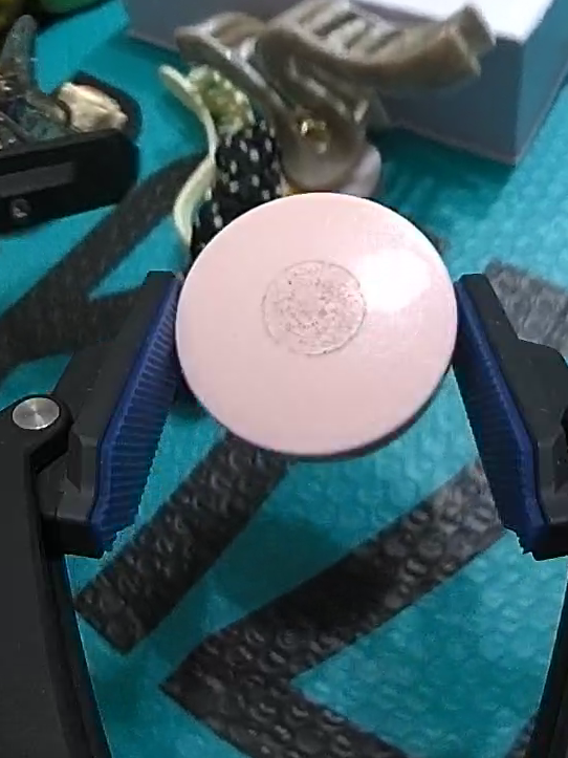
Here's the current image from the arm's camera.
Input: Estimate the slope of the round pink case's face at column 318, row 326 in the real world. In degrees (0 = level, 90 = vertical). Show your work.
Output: Normal (right, down, forward): x=-0.14, y=-0.21, z=-0.97
Up: x=-0.20, y=-0.38, z=-0.90
Result: 11 degrees
